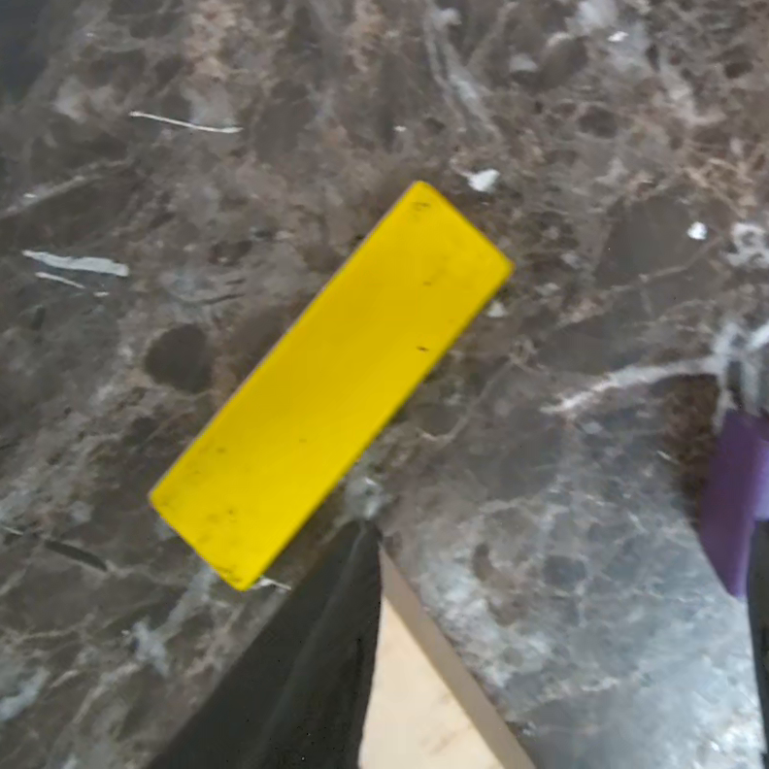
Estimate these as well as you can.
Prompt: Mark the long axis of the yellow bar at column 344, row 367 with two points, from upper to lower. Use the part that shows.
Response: column 469, row 220 and column 189, row 550

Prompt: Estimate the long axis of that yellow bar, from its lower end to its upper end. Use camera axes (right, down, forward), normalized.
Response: (0.64, -0.71, -0.29)

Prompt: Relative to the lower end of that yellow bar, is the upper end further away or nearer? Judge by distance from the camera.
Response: Nearer

